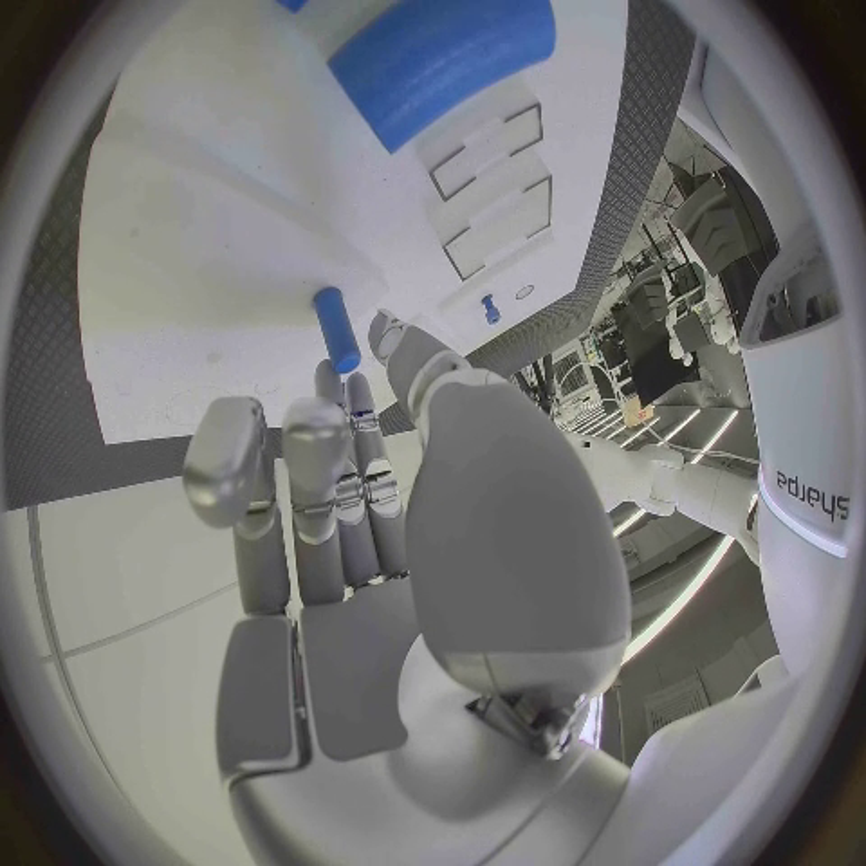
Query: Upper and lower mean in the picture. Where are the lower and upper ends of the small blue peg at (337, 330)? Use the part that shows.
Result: (350, 372) and (324, 287)
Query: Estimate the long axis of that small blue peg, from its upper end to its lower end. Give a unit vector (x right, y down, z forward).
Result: x=0.44, y=0.89, z=-0.11
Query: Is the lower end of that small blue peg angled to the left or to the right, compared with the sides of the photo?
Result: to the right
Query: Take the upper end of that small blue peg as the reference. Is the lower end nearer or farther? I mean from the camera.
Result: nearer
